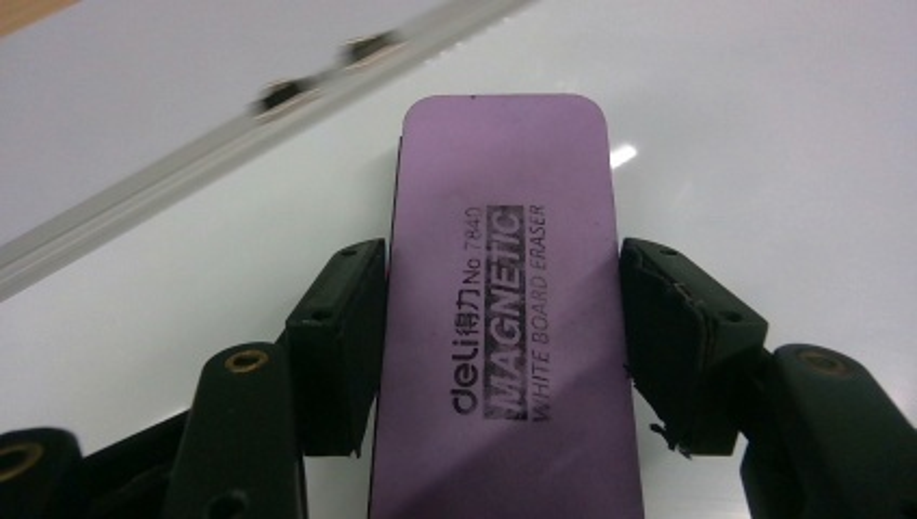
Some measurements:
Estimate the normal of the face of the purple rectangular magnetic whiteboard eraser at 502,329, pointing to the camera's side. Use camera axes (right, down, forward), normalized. [-0.05, -0.39, -0.92]
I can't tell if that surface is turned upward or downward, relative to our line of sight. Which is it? Up.
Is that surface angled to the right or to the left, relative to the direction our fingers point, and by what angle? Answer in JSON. {"direction": "left", "degrees": 3}
